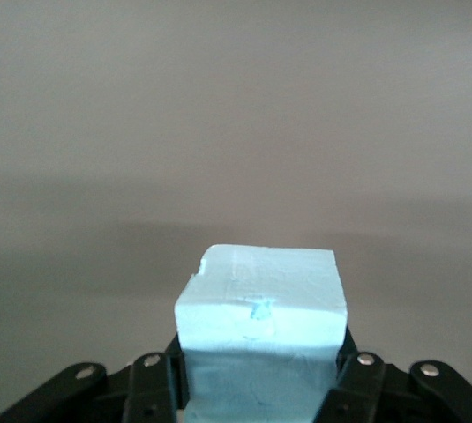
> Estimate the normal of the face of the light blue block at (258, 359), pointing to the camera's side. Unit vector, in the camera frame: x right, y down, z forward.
[-0.16, 0.26, -0.95]
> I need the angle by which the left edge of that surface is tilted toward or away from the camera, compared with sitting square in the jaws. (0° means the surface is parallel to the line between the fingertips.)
Away by 3°
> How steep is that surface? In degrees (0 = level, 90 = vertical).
5°
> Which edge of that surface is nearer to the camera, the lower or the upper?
Upper
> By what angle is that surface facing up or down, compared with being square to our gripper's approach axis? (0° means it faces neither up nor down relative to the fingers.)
Down by 8°
